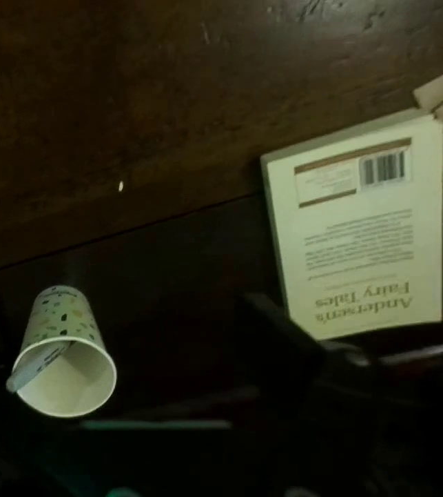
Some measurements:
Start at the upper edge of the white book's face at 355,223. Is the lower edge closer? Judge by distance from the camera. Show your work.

Normal (right, down, forward): x=0.26, y=0.43, z=-0.86
Result: no

